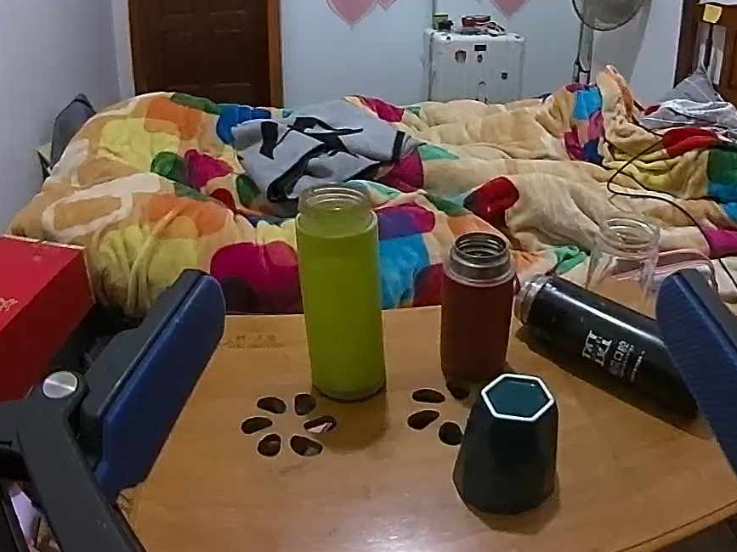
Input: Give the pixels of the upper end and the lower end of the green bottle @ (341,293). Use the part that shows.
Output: (331,185) and (354,399)
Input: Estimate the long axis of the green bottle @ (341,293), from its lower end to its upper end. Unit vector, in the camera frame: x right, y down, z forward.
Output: (-0.05, -0.86, -0.51)
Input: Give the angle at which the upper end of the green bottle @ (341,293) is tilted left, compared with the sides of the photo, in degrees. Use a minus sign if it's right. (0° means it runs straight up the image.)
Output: 6
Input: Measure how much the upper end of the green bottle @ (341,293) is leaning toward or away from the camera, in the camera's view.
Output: toward the camera by 34 deg
